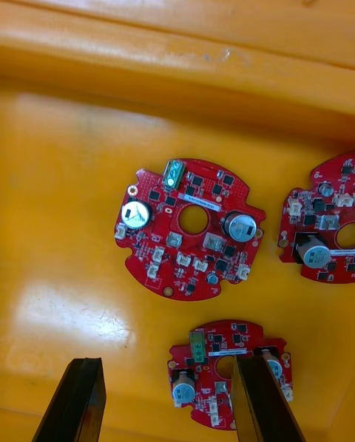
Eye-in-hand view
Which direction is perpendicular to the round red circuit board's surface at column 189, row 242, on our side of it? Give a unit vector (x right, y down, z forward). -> [0.03, 0.11, -0.99]
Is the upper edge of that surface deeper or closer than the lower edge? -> Closer
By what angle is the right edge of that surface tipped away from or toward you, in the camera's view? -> 4° away
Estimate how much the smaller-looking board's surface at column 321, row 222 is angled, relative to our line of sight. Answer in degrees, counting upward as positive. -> -27
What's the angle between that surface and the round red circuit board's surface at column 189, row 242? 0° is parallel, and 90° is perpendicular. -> 18°
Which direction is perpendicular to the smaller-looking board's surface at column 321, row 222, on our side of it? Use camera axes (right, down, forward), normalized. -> [-0.01, 0.40, -0.92]
